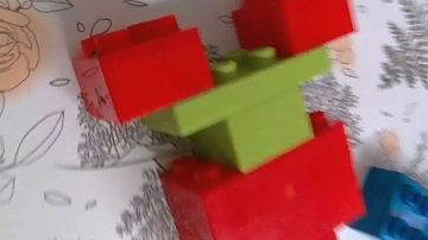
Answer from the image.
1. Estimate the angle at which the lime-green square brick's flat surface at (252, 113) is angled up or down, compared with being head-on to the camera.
7 degrees down
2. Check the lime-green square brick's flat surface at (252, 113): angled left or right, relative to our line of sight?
right
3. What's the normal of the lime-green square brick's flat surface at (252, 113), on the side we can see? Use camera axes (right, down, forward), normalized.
(0.50, 0.12, -0.86)
